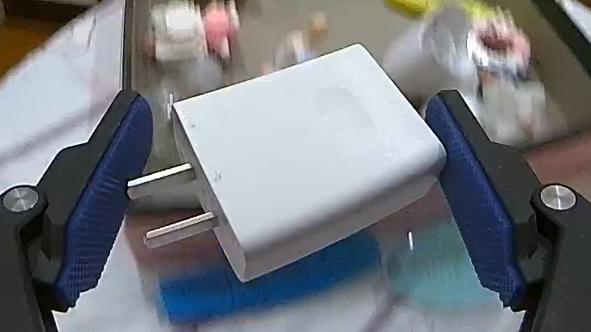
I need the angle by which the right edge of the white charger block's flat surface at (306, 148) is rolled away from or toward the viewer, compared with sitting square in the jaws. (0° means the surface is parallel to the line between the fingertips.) away from the viewer by 1 deg
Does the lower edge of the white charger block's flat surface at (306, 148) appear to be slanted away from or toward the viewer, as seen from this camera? toward the viewer
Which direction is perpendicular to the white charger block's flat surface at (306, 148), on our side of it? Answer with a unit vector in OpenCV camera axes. [0.06, -0.40, -0.92]
